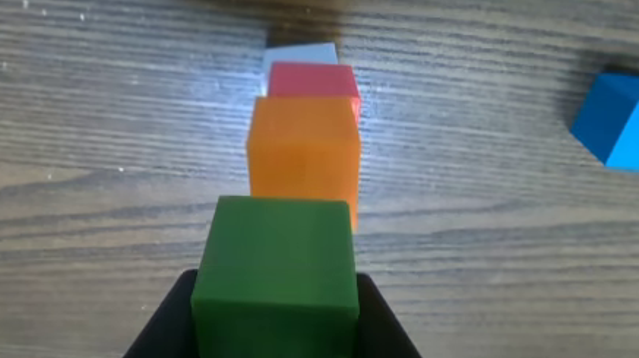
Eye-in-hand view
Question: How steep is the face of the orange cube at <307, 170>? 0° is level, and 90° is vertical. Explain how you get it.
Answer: Normal (right, down, forward): (-0.01, 0.50, -0.86)
Up: (0.04, 0.53, -0.85)
Result: 3 degrees

